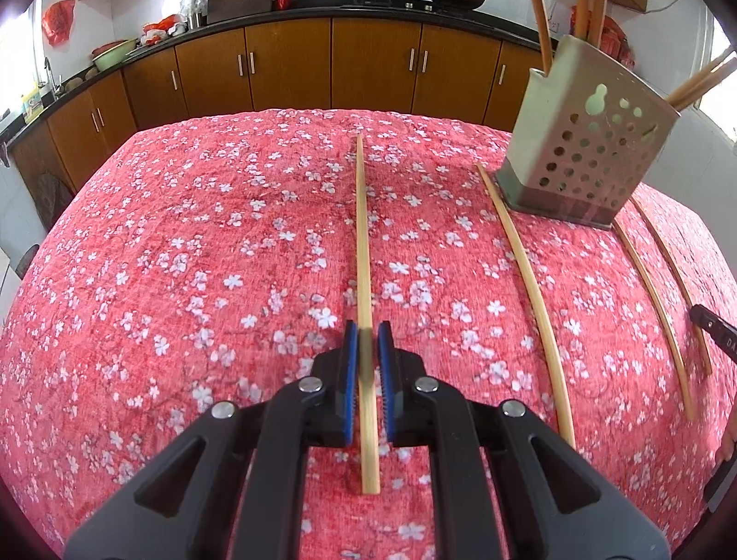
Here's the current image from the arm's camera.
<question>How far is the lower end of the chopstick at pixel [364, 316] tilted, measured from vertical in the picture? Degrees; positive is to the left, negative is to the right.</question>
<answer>-2</answer>
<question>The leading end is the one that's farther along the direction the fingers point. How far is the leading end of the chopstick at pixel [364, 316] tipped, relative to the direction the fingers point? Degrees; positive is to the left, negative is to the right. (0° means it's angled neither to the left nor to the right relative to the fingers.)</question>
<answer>2</answer>
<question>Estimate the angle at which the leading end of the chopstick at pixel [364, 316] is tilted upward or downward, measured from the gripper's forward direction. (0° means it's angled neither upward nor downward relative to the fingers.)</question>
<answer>Upward by 36°.</answer>
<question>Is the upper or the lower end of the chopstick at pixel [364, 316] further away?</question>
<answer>The upper end.</answer>
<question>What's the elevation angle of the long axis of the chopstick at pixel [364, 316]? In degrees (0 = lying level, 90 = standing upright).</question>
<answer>0°.</answer>
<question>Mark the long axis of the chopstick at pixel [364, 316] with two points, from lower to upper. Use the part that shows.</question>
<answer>[370, 495] and [359, 134]</answer>
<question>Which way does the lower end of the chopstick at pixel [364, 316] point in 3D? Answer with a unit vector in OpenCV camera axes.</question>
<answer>x=0.04, y=0.82, z=-0.57</answer>
